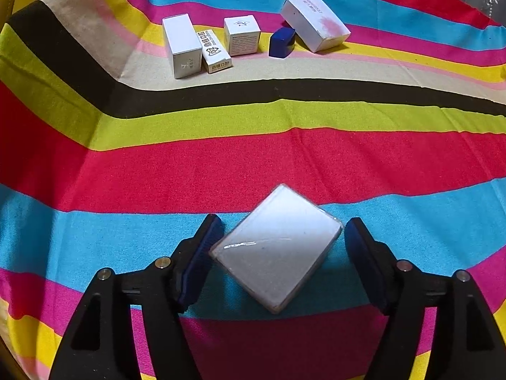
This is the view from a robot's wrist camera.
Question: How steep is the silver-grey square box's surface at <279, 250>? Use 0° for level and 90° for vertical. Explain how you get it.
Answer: Normal (right, down, forward): x=-0.14, y=-0.44, z=-0.89
Up: x=-0.09, y=-0.53, z=-0.84
Result: 7°.

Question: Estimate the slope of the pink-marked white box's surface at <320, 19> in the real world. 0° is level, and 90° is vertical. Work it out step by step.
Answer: Normal (right, down, forward): x=0.20, y=-0.08, z=-0.98
Up: x=-0.09, y=-0.53, z=-0.84
Result: 32°.

